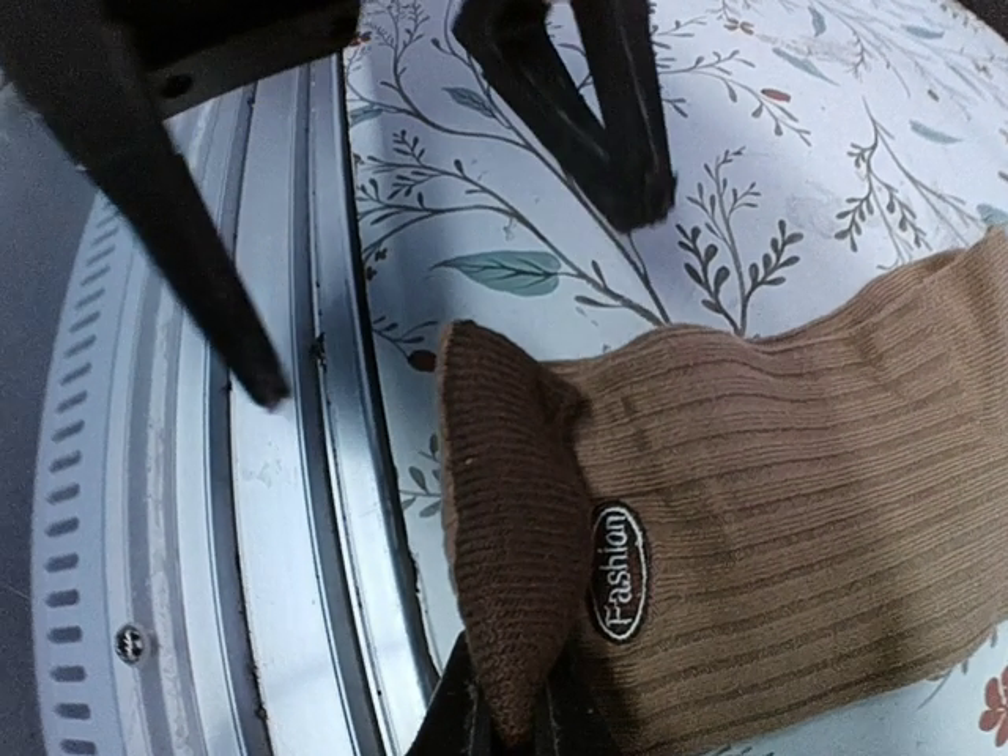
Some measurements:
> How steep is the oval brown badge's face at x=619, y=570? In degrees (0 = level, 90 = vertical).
4 degrees
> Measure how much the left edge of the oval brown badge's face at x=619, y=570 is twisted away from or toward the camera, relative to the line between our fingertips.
Away from the camera by 10 degrees
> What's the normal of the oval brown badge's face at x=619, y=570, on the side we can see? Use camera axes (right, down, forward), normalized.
[-0.19, -0.45, -0.87]
